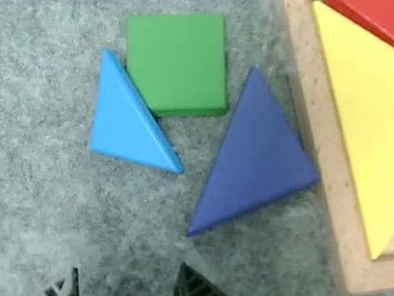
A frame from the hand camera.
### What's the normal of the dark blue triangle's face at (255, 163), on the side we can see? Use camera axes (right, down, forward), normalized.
[0.06, -0.40, -0.91]

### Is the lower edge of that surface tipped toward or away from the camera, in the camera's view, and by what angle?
22 deg toward

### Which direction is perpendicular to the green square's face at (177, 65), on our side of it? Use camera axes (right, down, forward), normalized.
[0.11, -0.31, -0.94]

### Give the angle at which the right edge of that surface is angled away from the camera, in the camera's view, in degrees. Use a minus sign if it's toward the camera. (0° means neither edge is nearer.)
4

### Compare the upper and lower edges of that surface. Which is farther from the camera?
upper

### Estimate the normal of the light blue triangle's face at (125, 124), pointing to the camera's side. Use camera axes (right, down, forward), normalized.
[-0.17, 0.01, -0.99]

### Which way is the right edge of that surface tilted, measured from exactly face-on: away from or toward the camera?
toward

